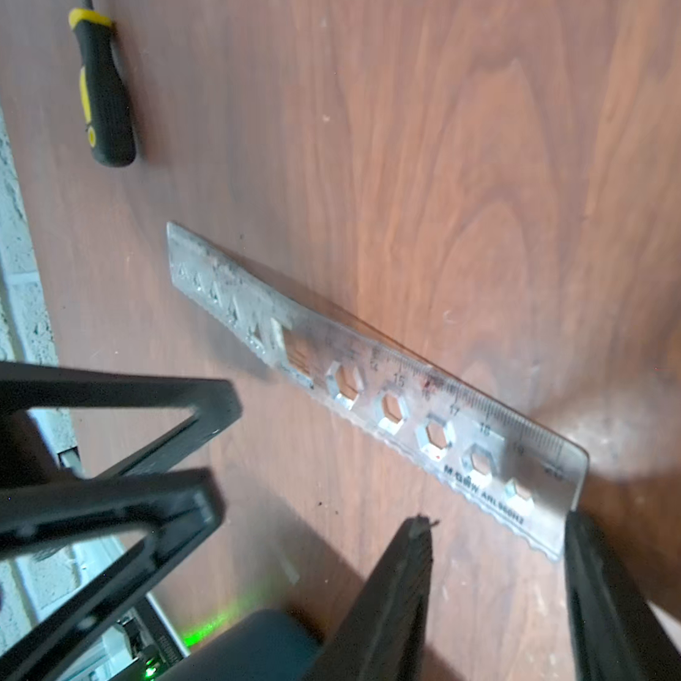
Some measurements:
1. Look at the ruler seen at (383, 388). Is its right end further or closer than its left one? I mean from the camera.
Closer.
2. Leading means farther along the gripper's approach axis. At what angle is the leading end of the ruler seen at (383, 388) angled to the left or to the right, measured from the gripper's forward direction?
Left by 57 deg.
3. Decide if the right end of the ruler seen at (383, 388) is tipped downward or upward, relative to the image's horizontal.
Down.
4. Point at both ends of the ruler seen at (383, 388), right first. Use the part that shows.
(580, 506) and (148, 246)
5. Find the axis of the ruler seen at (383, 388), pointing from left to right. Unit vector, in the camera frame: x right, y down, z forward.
(0.60, 0.34, -0.72)
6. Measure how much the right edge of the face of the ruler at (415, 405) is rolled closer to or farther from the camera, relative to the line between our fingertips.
Closer by 32 deg.
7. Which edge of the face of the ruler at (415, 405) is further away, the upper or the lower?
Lower.
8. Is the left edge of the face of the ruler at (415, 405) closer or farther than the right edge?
Farther.
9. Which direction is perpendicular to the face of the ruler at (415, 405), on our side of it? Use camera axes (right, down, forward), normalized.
(-0.80, 0.25, -0.55)
